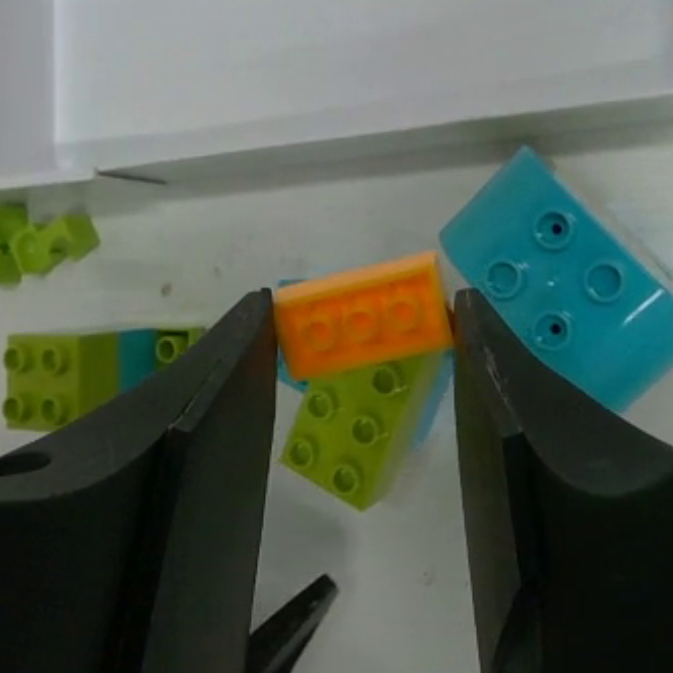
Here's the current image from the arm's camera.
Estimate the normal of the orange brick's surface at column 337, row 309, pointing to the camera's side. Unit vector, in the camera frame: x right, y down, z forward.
(-0.08, 0.14, -0.99)
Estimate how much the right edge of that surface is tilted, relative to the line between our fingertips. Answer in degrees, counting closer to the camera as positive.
0
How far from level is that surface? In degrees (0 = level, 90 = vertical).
22°
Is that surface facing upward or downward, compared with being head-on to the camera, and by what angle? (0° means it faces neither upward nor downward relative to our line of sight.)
Down by 6°
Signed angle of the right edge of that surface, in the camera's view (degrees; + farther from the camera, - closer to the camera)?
-5
